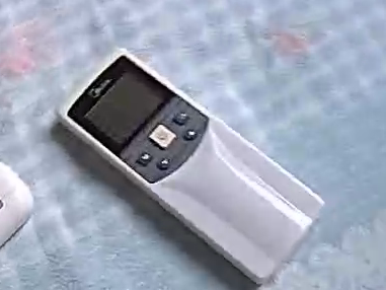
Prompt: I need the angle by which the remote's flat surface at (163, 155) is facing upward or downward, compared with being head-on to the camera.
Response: up by 16 deg

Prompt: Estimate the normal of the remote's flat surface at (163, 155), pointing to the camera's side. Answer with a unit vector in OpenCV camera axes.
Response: x=-0.03, y=-0.30, z=-0.95

